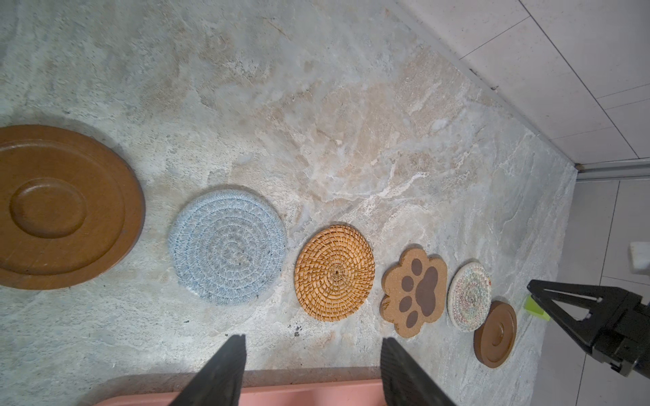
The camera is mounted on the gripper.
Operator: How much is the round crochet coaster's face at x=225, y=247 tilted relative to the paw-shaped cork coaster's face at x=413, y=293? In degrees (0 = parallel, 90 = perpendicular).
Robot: 1 degree
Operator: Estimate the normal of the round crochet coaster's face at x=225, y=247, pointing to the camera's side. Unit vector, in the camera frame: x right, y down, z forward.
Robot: x=0.44, y=0.01, z=-0.90
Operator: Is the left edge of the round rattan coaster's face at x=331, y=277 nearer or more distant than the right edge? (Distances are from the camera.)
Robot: Nearer
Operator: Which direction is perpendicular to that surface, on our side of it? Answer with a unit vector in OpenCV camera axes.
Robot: x=0.42, y=0.02, z=-0.91
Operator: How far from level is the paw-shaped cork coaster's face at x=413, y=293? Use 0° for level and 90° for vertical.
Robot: 1 degree
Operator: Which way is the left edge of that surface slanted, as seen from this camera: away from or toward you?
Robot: Toward
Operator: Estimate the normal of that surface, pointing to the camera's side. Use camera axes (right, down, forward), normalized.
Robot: x=0.43, y=0.03, z=-0.90
